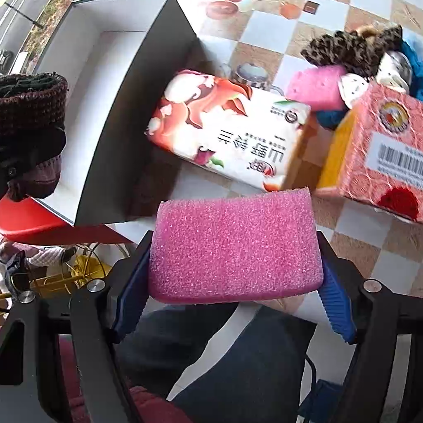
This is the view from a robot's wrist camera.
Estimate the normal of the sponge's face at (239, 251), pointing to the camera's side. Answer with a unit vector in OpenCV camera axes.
(-0.17, -0.40, -0.90)
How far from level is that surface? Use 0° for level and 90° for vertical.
27 degrees
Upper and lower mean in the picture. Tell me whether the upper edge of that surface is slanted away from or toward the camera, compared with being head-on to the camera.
Away from the camera
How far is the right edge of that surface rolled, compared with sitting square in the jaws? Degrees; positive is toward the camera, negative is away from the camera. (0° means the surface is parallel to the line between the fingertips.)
5
